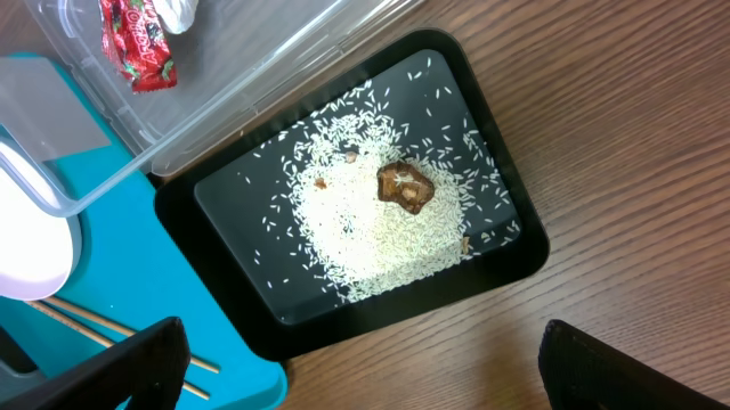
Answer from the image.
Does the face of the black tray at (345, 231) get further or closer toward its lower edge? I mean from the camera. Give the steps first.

Normal (right, down, forward): x=-0.18, y=0.34, z=-0.92
Result: Further.

